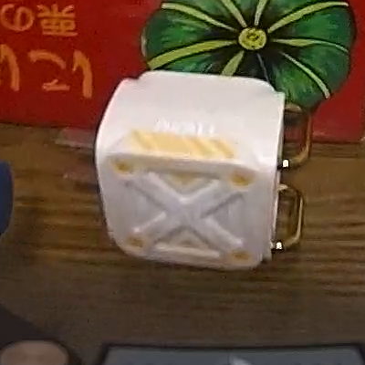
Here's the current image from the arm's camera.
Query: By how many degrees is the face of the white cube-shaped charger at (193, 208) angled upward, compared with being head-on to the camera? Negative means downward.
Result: -46
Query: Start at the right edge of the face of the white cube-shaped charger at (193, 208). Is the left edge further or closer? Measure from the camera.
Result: further
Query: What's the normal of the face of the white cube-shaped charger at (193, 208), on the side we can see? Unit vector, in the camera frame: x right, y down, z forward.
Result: [-0.20, 0.68, -0.71]
